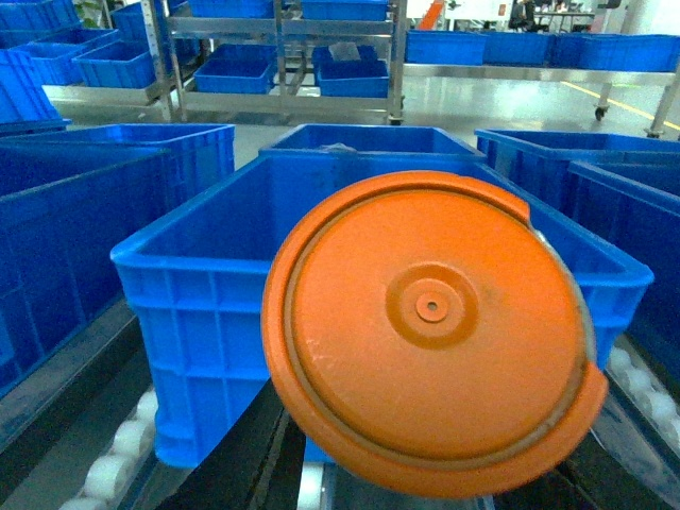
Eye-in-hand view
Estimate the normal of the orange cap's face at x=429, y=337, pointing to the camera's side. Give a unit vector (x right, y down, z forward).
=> x=-0.03, y=-0.13, z=-0.99
